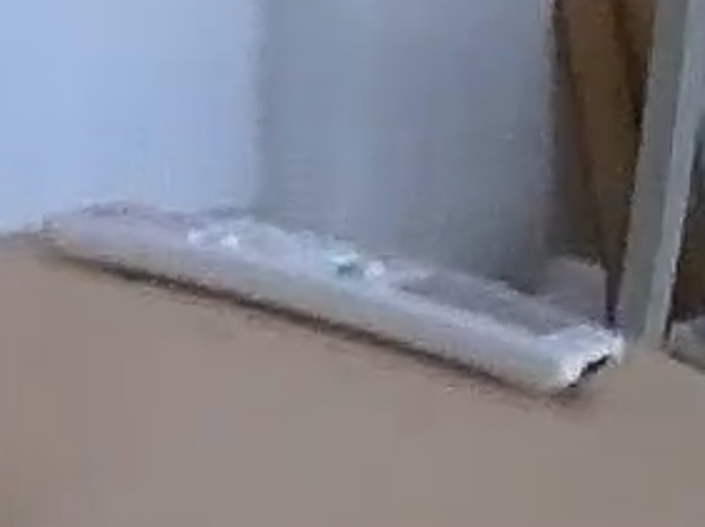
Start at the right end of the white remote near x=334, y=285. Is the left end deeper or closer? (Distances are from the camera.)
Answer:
Deeper
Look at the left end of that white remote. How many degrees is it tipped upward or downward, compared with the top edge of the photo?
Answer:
15 degrees up
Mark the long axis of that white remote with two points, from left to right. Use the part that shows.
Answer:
x=45, y=221 and x=615, y=373
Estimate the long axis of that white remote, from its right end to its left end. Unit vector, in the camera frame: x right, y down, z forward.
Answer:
[-0.87, -0.21, 0.45]
